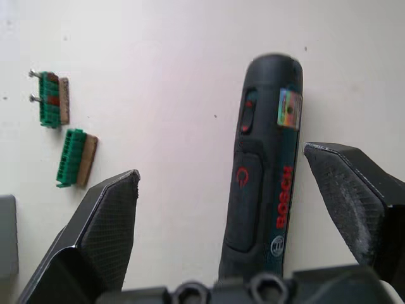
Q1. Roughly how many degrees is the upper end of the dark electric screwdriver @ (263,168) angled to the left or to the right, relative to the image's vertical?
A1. 5° right

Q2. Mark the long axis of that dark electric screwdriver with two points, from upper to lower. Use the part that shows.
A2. (272,54) and (253,287)

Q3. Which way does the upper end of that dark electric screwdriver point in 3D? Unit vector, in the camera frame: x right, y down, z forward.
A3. (0.09, -1.00, 0.03)

